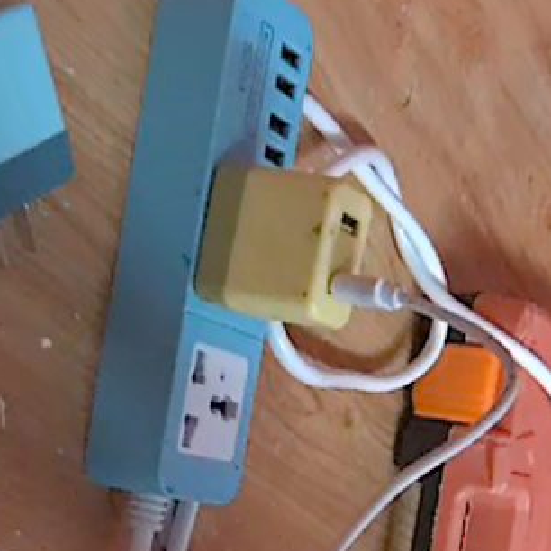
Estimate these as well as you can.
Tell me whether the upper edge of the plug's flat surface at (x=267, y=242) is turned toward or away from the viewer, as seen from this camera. Away.
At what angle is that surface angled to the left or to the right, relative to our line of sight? 31° left.
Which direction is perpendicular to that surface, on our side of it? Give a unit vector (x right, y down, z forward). (-0.50, -0.17, -0.85)
